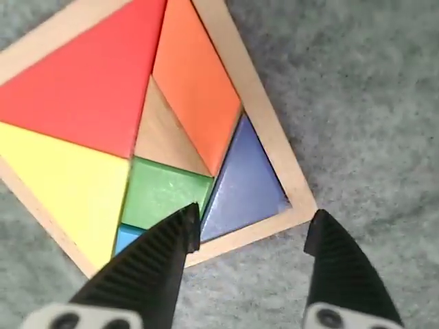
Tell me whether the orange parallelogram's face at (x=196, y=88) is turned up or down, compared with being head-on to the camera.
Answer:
down
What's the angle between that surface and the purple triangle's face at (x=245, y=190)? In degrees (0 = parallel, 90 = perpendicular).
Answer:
4 degrees
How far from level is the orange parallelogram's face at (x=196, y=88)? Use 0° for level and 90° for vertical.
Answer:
3 degrees
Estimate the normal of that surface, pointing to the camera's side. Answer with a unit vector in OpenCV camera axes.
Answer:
(-0.05, 0.44, -0.89)
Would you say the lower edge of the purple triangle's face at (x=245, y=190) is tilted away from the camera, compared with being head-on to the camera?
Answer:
yes
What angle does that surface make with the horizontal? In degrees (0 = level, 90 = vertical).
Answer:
1 degree
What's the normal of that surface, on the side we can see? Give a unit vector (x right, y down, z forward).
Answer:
(-0.11, 0.45, -0.89)
